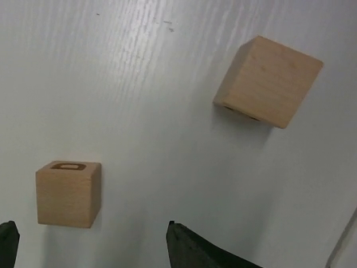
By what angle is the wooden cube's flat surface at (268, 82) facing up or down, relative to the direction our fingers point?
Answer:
33° up.
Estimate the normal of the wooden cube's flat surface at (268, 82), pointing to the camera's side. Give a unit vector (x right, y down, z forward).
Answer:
x=0.04, y=0.12, z=-0.99
